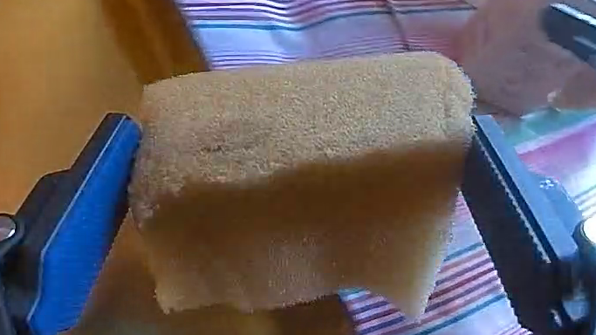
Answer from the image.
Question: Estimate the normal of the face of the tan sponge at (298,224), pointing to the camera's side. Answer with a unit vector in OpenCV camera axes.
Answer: x=0.12, y=0.71, z=-0.70

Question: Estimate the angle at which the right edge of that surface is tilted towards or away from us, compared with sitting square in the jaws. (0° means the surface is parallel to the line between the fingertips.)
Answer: Away by 6°.

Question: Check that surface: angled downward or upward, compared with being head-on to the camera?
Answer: Down.

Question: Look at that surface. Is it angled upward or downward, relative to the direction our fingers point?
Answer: Down.

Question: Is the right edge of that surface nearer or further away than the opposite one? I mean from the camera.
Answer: Further away.

